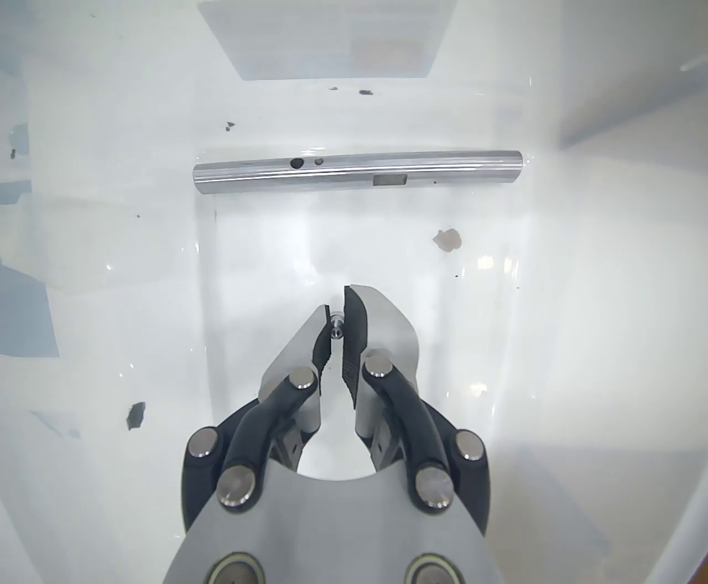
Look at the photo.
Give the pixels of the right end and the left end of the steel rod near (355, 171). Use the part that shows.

(523, 166) and (193, 181)

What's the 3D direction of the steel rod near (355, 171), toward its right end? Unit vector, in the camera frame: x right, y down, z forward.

x=1.00, y=-0.04, z=-0.01

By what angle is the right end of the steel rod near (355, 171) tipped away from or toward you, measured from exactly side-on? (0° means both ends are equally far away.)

Away by 1°.

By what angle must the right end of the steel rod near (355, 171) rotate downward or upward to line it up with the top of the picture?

Turn it down by 3°.

